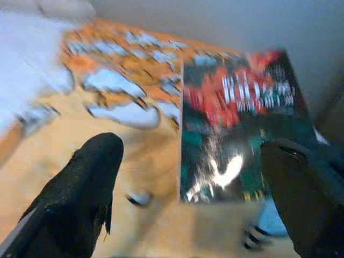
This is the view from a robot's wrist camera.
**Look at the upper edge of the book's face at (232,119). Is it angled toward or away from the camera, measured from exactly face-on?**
Away.

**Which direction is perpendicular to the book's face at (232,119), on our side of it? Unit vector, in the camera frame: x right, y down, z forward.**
[-0.17, -0.53, -0.83]

